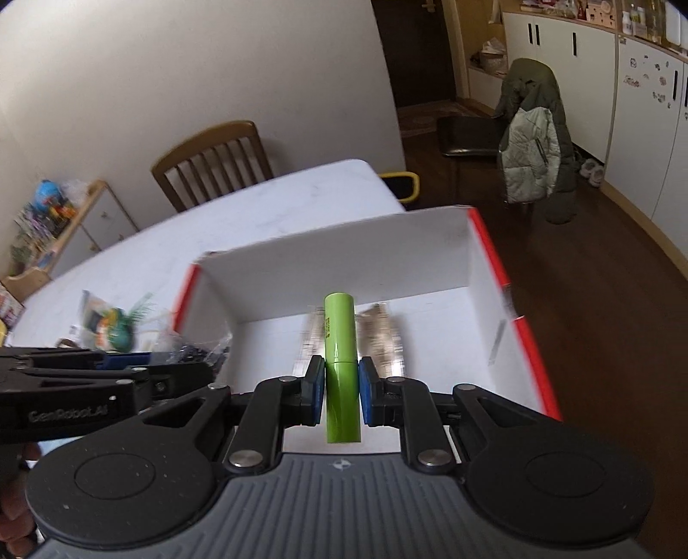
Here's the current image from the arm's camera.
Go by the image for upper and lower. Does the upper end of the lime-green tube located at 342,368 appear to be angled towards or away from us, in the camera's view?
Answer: away
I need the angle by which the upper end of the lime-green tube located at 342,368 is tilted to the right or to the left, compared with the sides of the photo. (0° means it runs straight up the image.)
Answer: left by 2°
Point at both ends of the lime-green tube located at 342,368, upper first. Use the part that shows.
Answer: 339,292 and 345,442
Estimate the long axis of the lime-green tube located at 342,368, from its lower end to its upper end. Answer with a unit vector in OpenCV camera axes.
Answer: [-0.04, -0.82, 0.57]
